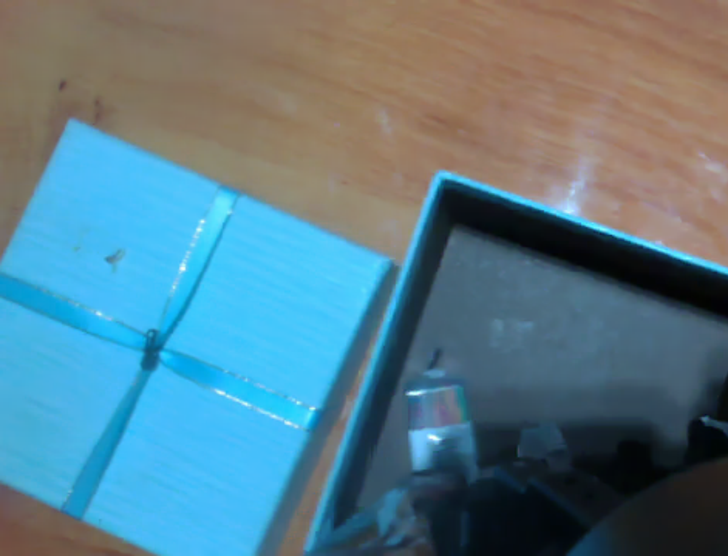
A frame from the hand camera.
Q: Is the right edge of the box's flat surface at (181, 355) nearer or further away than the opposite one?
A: Nearer
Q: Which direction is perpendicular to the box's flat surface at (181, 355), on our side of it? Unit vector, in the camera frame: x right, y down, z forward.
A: (-0.22, -0.11, -0.97)
